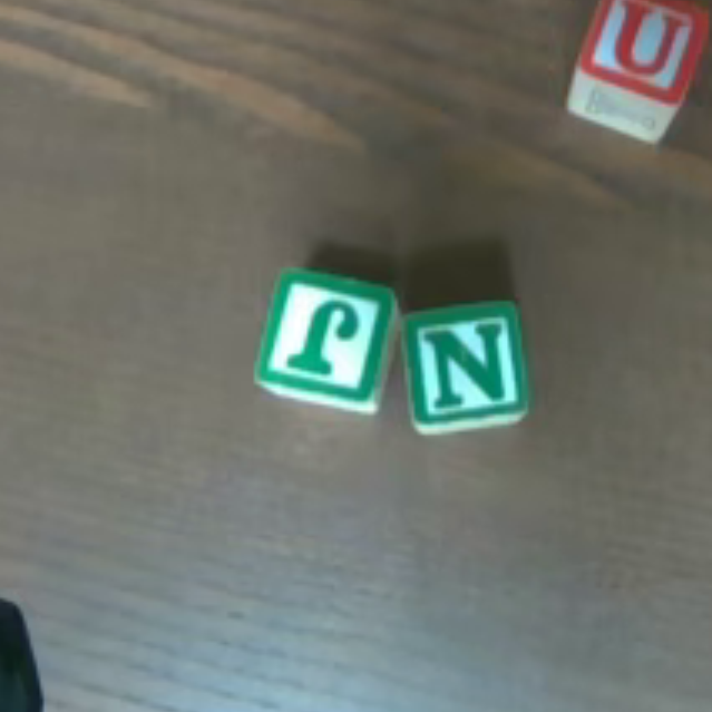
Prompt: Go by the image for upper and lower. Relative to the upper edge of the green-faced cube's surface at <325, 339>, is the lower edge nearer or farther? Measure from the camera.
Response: nearer

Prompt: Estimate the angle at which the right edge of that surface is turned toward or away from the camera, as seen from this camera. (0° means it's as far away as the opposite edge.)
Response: 7° toward

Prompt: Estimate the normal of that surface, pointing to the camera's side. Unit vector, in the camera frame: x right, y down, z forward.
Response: [-0.10, -0.13, -0.99]

